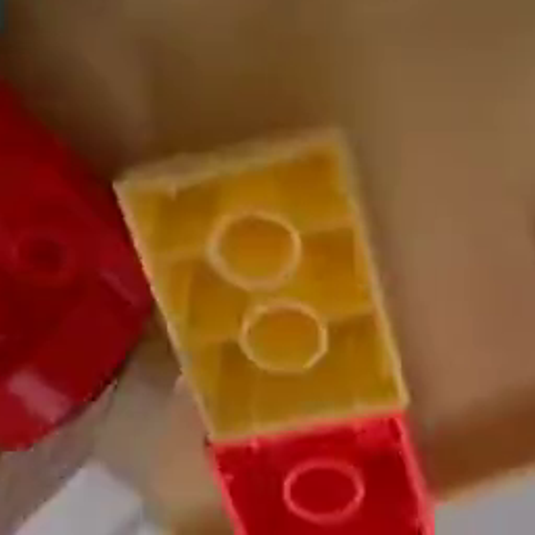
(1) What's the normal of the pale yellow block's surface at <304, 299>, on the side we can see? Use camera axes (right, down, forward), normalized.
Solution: [-0.01, 0.56, -0.83]
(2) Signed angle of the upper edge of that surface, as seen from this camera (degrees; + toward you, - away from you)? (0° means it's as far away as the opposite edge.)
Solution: 36
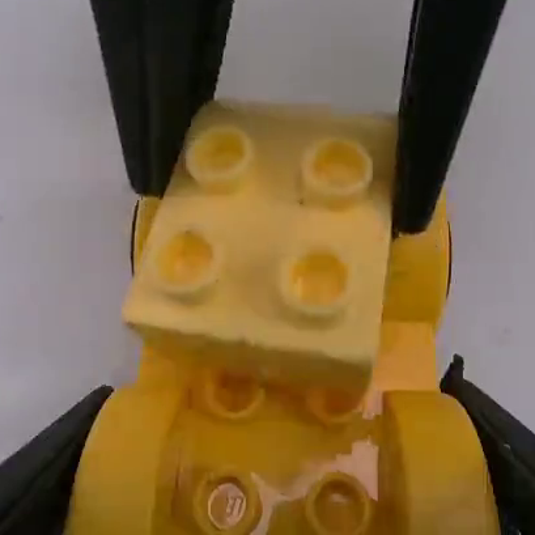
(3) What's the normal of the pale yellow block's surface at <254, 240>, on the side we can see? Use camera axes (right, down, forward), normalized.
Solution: [-0.05, -0.33, -0.94]
